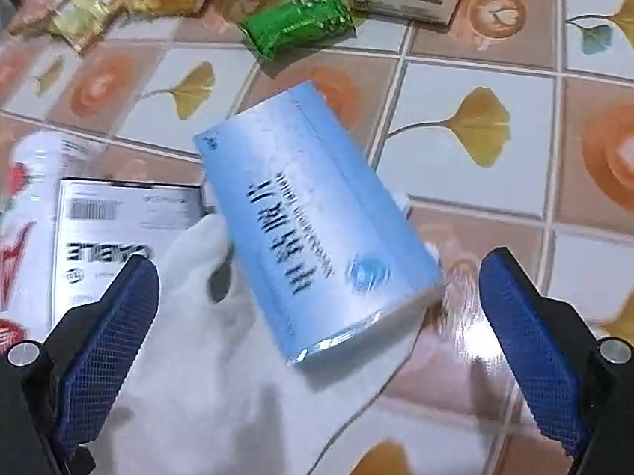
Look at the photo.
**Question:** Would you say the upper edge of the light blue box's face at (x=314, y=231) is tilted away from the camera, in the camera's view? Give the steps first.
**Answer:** Normal (right, down, forward): (-0.23, -0.40, -0.89)
Result: Yes

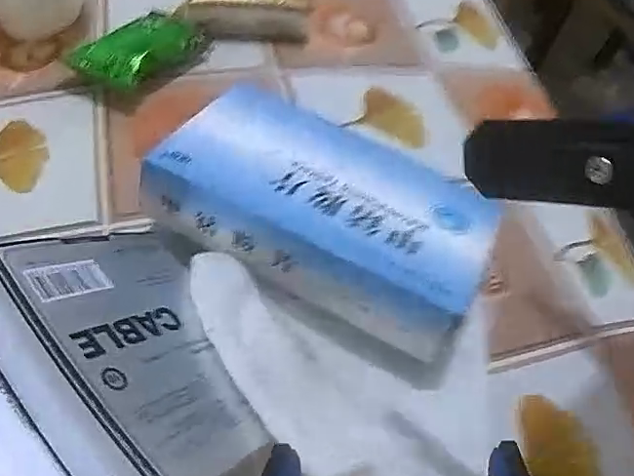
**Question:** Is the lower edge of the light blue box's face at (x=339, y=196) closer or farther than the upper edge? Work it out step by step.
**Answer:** Normal (right, down, forward): (0.18, -0.65, -0.74)
Result: Closer

